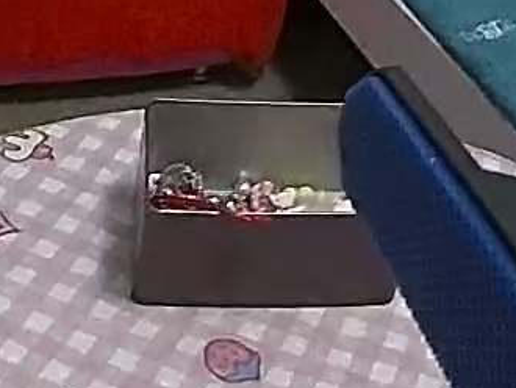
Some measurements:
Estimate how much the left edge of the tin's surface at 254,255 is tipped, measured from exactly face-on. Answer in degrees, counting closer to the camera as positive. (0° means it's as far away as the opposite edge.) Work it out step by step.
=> Normal (right, down, forward): (0.10, 0.66, -0.75)
Result: 7
